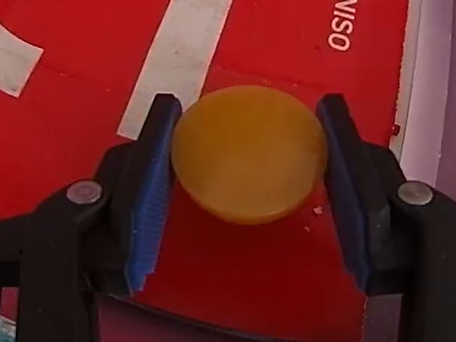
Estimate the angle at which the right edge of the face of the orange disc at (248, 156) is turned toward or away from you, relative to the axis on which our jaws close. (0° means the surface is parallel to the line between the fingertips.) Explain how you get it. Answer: Normal (right, down, forward): (0.02, -0.24, -0.97)
Line between the fingertips: (1.00, 0.01, -0.04)
Result: 3° away
